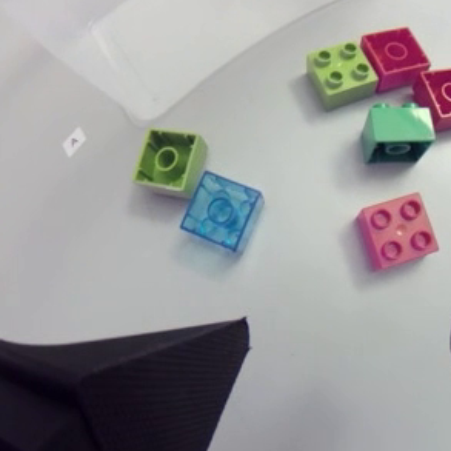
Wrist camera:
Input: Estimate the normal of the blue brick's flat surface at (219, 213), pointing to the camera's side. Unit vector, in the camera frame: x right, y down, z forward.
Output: (-0.15, -0.20, -0.97)
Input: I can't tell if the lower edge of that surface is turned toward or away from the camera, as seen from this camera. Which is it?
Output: toward
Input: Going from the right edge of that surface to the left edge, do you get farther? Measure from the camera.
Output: yes
